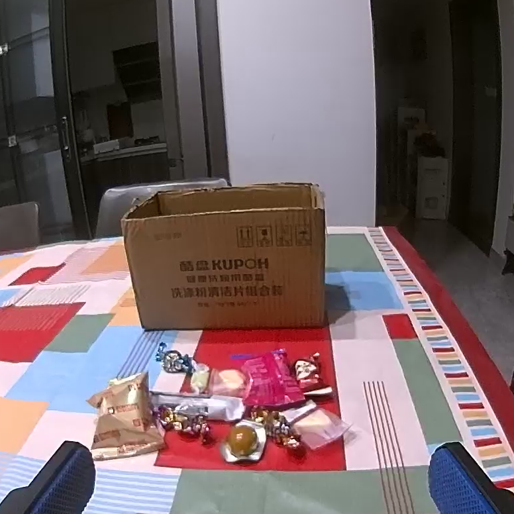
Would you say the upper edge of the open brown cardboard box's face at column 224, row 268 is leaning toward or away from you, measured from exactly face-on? Toward.
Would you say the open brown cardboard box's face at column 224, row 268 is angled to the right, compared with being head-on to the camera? No.
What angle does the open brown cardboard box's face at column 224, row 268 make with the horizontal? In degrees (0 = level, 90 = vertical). 88°.
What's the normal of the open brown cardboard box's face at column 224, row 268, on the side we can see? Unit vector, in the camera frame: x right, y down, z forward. (-0.08, 0.38, -0.92)
